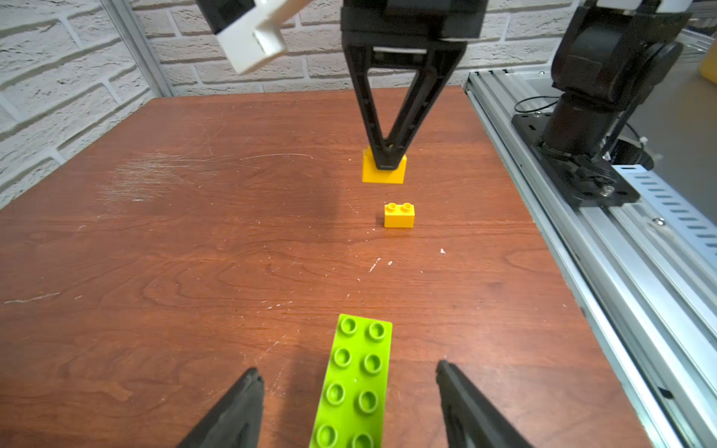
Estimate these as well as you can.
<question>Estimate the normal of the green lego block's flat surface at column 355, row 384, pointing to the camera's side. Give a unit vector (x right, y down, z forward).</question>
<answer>x=-0.12, y=-0.73, z=-0.68</answer>
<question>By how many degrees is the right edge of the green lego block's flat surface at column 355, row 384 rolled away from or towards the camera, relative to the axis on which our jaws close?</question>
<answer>Towards the camera by 8°</answer>
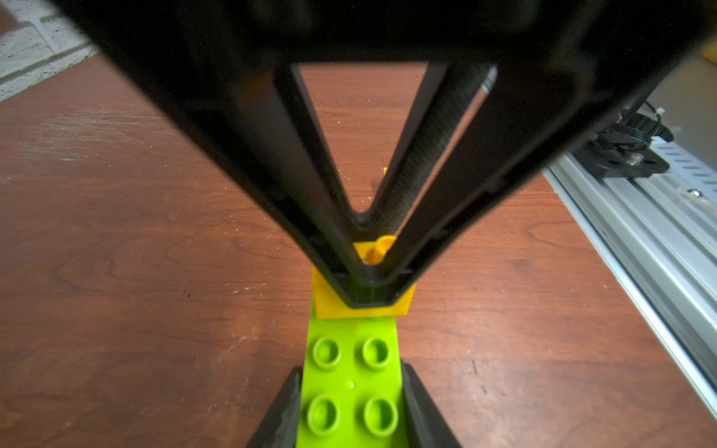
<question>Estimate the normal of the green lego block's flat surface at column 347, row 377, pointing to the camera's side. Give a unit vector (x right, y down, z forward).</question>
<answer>x=-0.02, y=-0.62, z=-0.78</answer>
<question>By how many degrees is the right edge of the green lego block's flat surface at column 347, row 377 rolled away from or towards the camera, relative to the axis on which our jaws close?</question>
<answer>Towards the camera by 2°</answer>
